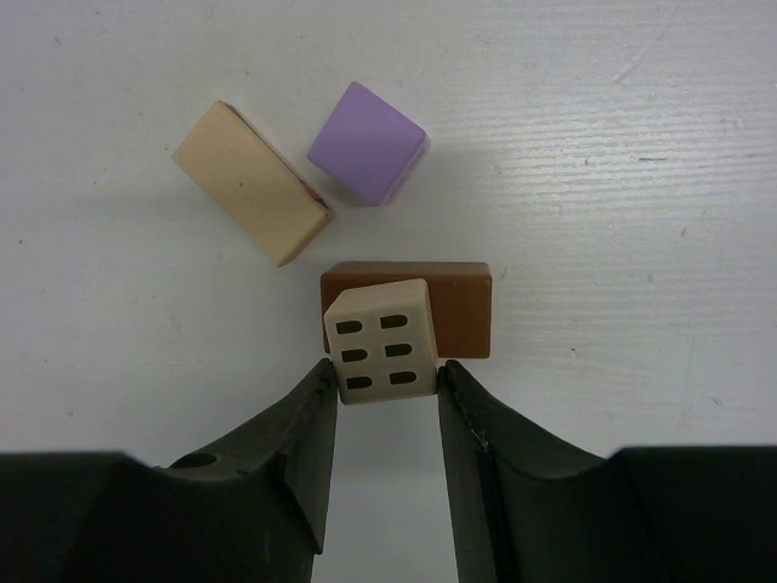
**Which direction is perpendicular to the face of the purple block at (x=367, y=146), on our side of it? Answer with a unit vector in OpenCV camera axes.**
x=-0.12, y=0.18, z=-0.98

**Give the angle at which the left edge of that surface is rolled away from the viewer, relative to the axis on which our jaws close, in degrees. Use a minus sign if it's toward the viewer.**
6

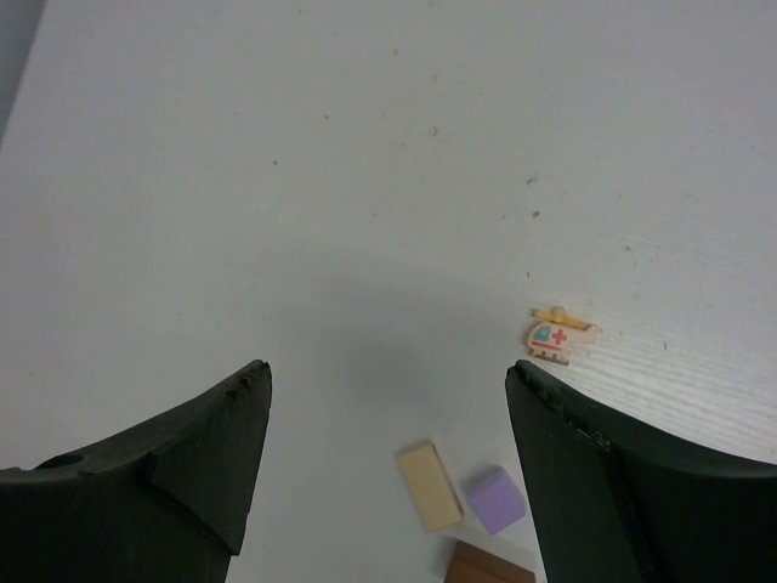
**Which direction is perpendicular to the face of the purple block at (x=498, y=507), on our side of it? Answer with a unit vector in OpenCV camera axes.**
x=-0.20, y=-0.12, z=-0.97

